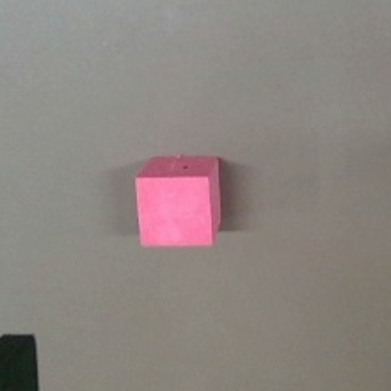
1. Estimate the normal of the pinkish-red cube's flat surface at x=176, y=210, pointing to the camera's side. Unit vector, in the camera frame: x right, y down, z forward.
[-0.14, 0.35, -0.93]
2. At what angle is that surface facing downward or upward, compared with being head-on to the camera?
22° down.
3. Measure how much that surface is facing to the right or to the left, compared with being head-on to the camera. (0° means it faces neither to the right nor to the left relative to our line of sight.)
10° left.
